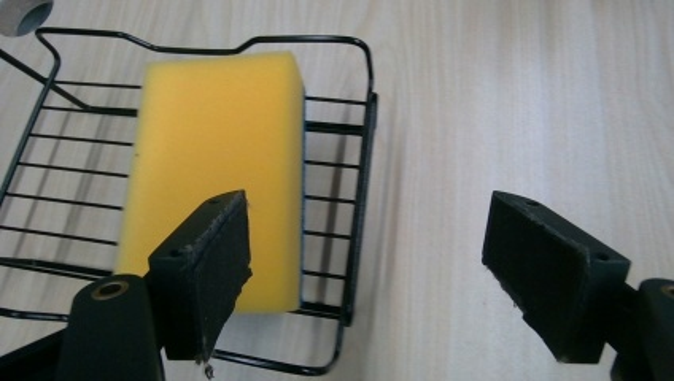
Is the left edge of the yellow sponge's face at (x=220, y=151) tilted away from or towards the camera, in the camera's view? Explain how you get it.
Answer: Normal (right, down, forward): x=-0.08, y=-0.19, z=-0.98
Result: away
